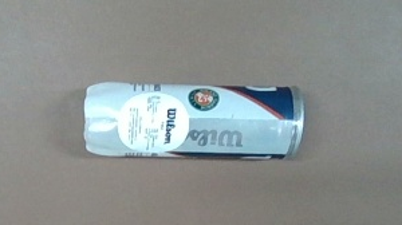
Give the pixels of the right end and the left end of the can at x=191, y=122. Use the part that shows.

x=303, y=125 and x=84, y=120

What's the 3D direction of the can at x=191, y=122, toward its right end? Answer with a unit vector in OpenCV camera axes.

(0.99, 0.04, 0.12)

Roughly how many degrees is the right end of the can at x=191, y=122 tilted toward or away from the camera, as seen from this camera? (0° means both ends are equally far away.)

6 deg away.

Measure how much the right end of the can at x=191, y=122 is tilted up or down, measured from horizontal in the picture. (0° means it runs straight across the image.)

1 deg down.

